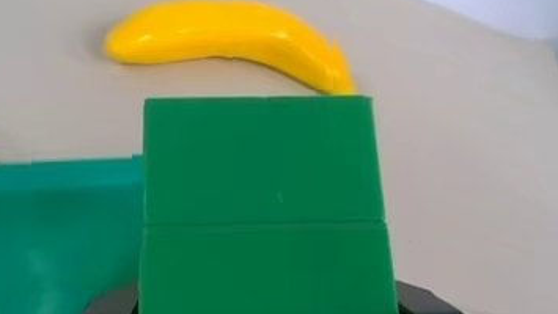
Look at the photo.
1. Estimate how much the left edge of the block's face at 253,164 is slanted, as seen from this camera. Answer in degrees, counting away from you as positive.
-4
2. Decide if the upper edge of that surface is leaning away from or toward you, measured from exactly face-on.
Away from me.
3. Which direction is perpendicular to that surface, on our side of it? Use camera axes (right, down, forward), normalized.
(0.10, -0.48, -0.87)
